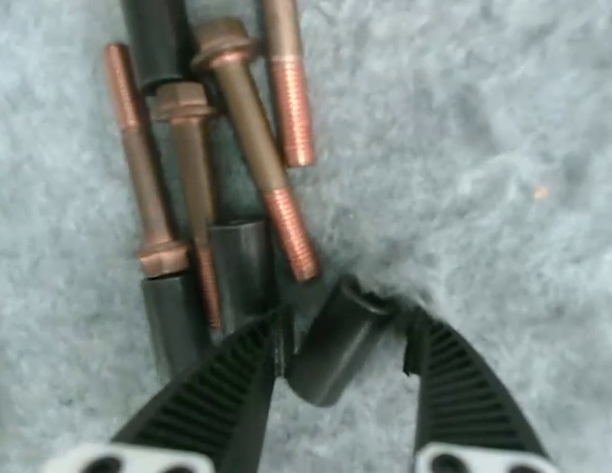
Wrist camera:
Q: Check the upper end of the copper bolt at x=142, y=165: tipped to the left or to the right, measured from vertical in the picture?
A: left
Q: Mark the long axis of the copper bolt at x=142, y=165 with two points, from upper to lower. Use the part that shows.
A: x=113, y=43 and x=168, y=274
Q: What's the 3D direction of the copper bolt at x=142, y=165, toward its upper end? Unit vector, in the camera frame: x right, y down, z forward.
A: [-0.23, -0.97, 0.04]
